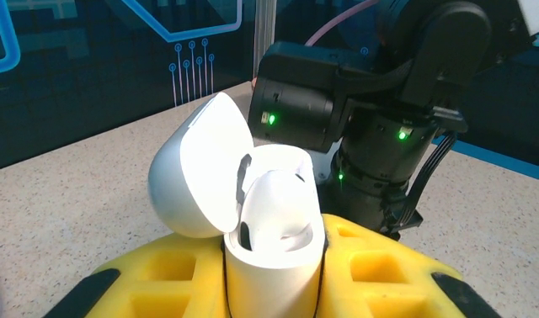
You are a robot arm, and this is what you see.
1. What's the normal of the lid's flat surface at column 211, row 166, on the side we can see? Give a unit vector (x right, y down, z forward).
x=0.89, y=-0.39, z=-0.25
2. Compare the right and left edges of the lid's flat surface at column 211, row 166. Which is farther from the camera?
Right
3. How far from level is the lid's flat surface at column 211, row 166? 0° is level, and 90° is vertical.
59 deg
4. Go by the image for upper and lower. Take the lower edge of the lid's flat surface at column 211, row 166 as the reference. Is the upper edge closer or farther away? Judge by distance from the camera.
Farther away
